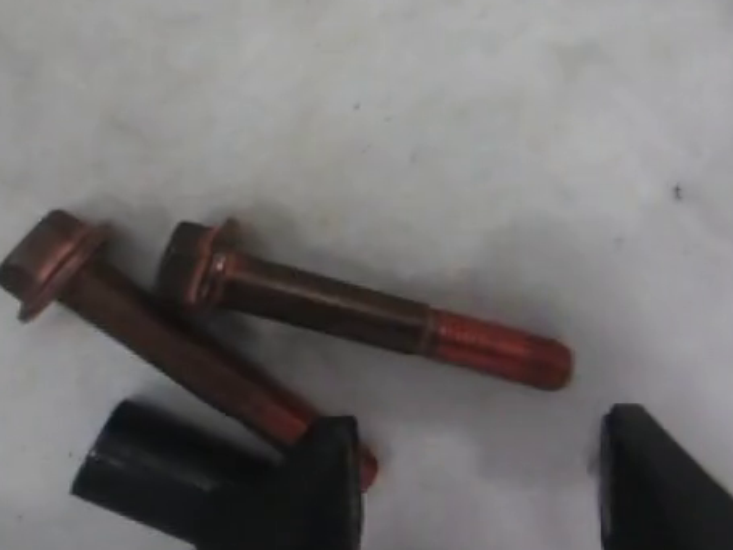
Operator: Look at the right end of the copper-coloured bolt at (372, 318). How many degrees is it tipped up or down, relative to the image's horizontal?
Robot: Down by 15 deg.
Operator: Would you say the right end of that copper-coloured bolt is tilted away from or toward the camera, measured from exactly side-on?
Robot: Away from the camera.
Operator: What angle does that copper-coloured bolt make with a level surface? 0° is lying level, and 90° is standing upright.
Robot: 3 deg.
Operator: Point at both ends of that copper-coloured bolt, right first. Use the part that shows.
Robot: (571, 369) and (161, 263)
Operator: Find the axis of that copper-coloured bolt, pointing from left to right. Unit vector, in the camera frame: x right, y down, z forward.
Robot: (0.96, 0.27, 0.12)
